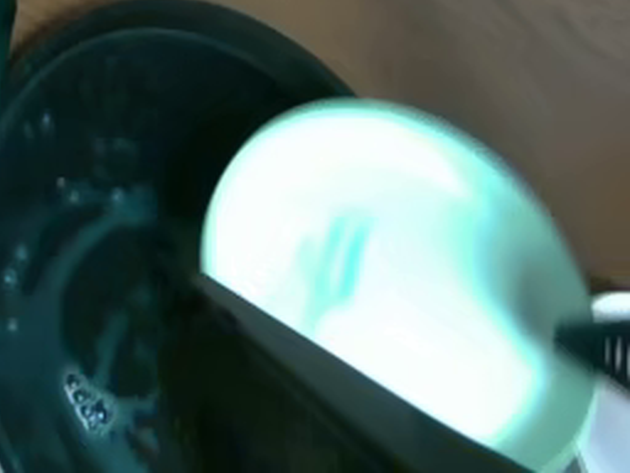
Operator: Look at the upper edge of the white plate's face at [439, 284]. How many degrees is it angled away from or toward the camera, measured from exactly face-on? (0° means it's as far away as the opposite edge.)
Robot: Away by 3°.
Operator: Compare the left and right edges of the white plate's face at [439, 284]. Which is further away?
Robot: Right.
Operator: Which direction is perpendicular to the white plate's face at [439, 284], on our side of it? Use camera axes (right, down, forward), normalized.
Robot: x=0.33, y=-0.08, z=-0.94
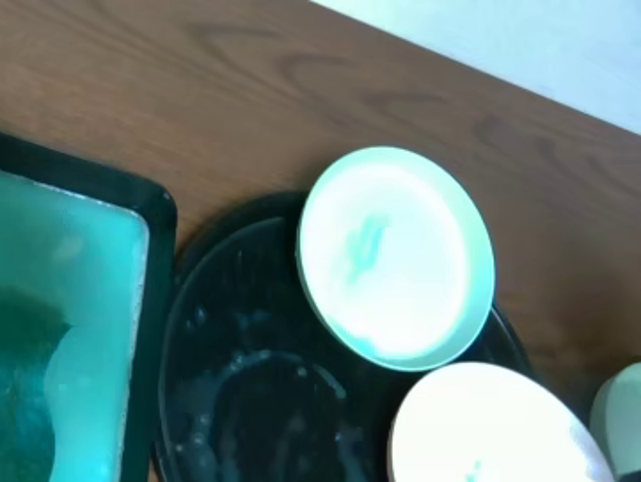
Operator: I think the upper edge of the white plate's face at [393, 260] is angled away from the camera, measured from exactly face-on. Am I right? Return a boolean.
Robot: True
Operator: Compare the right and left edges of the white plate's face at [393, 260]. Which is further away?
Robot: Right.
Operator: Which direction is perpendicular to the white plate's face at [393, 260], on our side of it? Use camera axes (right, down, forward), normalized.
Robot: x=0.61, y=-0.27, z=-0.75
